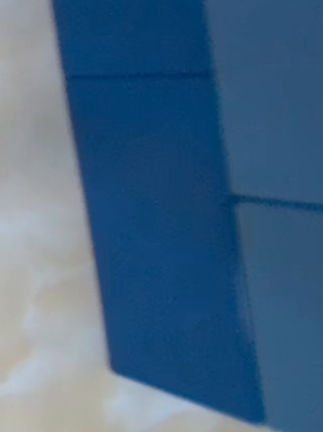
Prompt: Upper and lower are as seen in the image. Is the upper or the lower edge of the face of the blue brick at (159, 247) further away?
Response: Lower.

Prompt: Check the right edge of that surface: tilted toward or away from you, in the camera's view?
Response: Toward.

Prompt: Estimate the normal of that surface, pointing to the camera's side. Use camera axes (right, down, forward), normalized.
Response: x=-0.65, y=0.31, z=-0.70

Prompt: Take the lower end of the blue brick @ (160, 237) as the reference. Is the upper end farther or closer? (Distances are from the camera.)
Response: Closer.

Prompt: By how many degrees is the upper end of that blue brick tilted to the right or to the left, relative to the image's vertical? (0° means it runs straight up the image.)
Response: 8 degrees left.

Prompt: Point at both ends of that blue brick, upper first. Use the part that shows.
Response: (135, 67) and (187, 417)

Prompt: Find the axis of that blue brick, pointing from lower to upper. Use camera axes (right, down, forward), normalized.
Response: x=-0.09, y=-0.94, z=-0.34

